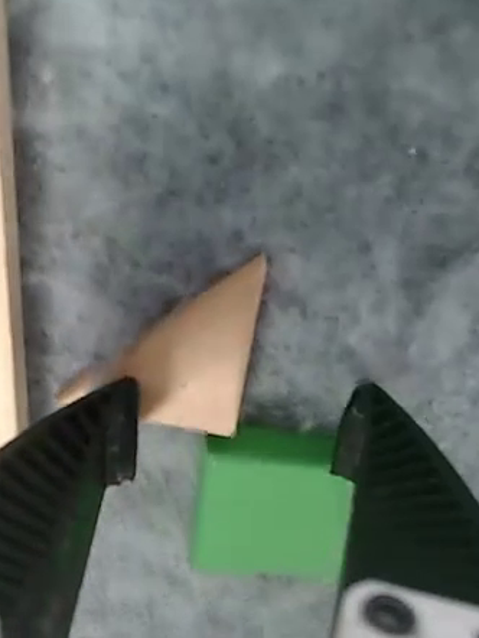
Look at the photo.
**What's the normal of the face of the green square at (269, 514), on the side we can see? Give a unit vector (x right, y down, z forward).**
(0.11, 0.53, -0.84)

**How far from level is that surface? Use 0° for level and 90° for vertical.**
3°

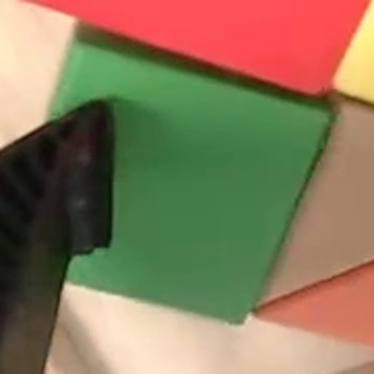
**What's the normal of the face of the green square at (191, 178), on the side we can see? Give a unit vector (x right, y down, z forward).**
(0.03, 0.58, -0.81)

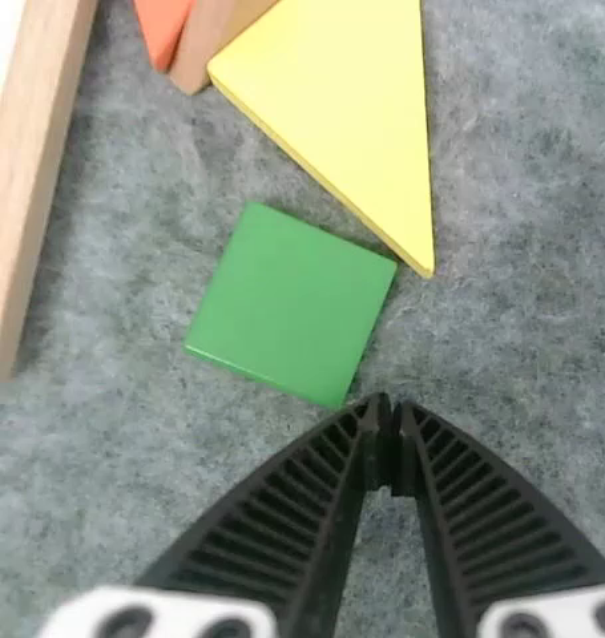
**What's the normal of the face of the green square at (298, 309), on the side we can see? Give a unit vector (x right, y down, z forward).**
(0.02, -0.10, -0.99)

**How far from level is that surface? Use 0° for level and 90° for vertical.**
1°

